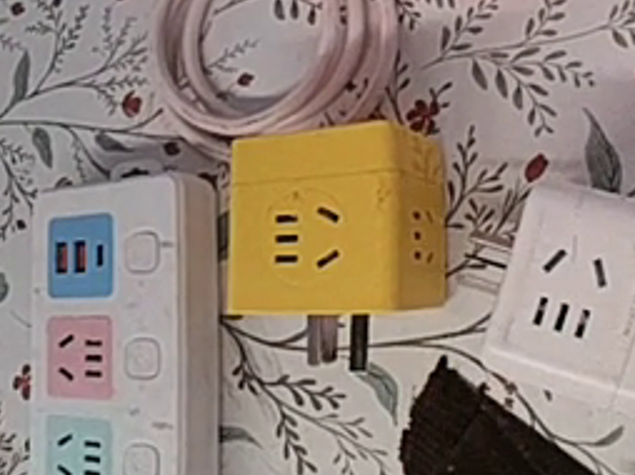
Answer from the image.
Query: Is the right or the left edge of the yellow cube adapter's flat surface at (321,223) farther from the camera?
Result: the left edge
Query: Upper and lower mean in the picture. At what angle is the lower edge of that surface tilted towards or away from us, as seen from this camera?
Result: 3 deg towards us
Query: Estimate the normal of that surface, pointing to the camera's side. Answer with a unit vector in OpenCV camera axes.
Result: [-0.42, -0.04, -0.91]
